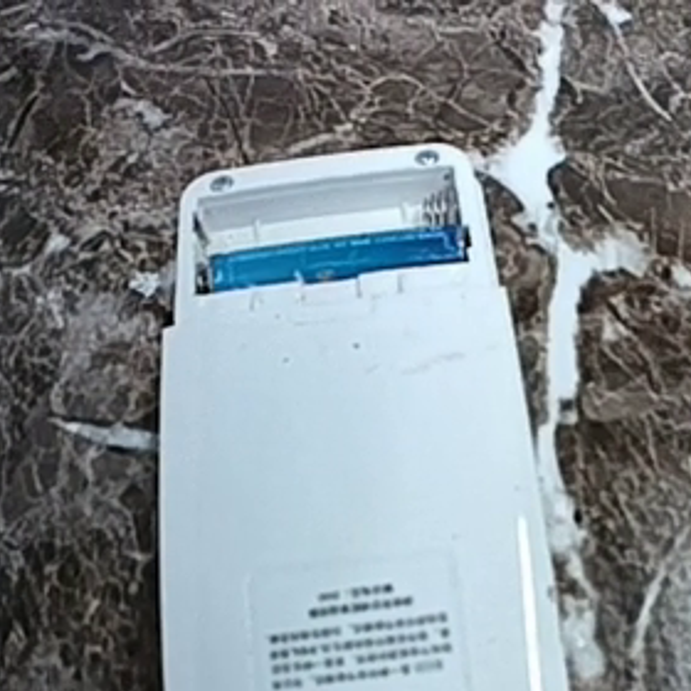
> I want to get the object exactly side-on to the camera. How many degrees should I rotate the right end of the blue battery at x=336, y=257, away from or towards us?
turn it away from us by 5 degrees
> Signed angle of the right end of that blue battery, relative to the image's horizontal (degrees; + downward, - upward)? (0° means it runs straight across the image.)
-7
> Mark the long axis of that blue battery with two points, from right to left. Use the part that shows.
x=464, y=244 and x=209, y=275
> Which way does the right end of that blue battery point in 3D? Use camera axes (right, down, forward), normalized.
x=0.99, y=-0.11, z=-0.08
